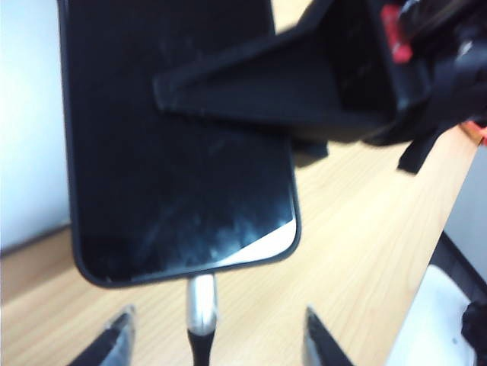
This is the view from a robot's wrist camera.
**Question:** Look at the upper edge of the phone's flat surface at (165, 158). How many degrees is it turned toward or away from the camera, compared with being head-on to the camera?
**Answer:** 13° away

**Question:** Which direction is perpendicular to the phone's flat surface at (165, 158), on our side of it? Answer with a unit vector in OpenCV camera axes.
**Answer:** (0.30, -0.17, -0.94)

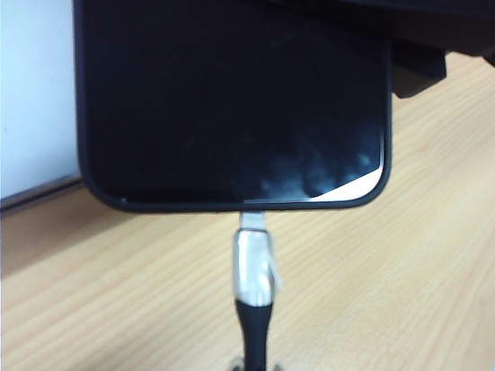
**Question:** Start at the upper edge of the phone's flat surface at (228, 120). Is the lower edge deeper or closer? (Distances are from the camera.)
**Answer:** Closer

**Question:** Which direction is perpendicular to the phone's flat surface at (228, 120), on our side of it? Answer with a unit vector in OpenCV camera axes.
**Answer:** (0.08, -0.09, -0.99)

